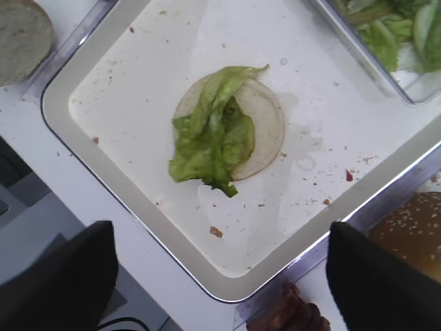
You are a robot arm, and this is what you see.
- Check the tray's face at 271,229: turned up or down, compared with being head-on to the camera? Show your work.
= Normal (right, down, forward): [-0.15, 0.19, -0.97]
Result: Down.
